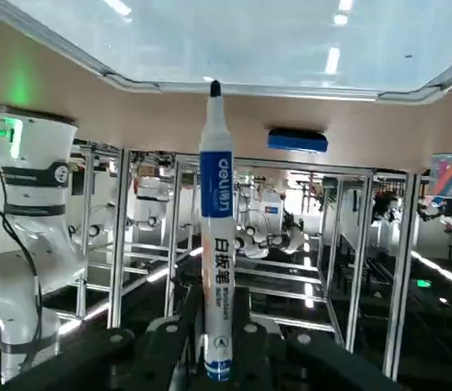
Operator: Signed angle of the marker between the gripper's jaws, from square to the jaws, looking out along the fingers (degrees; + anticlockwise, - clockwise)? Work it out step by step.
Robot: Ends: upper <215, 81>; lower <220, 380>
Axis, lower to upper (right, down, forward): [-0.02, -0.99, -0.11]
Fingers: [0.05, -0.11, 0.99]
Result: 0
